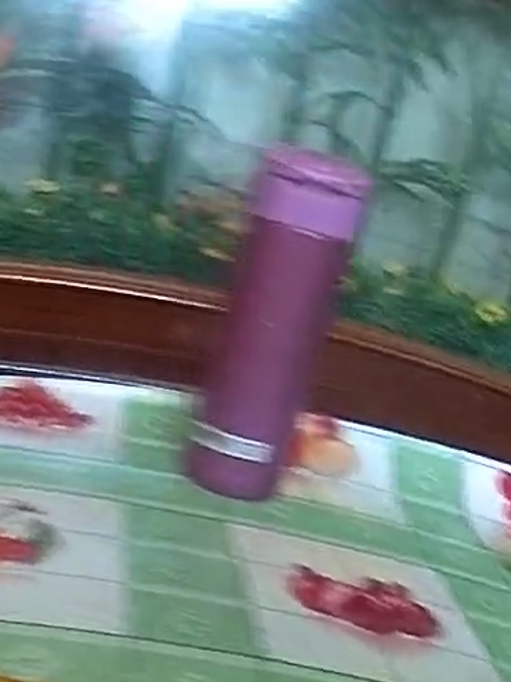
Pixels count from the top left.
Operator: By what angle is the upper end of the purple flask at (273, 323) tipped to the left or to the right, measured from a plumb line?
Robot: 0 deg
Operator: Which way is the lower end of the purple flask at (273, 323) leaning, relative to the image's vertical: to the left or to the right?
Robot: left
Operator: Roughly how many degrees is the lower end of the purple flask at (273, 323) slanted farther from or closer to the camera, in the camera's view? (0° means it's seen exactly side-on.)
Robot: farther by 10 deg
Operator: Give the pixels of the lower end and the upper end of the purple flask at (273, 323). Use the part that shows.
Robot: (225, 495) and (322, 155)
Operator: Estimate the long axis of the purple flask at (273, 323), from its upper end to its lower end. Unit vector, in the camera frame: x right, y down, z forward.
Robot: x=-0.26, y=0.95, z=0.20
